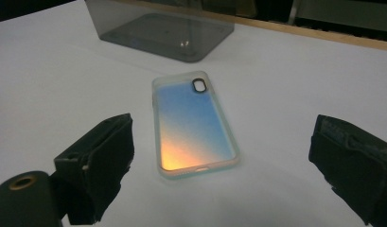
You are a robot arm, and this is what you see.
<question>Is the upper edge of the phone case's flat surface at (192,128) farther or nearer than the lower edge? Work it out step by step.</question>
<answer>Normal (right, down, forward): (-0.04, -0.72, -0.69)
Result: farther</answer>
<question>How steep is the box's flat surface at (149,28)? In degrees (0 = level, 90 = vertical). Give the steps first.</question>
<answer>Normal (right, down, forward): (-0.51, 0.61, -0.61)
Up: (-0.04, -0.73, -0.69)
Result: 90 degrees</answer>
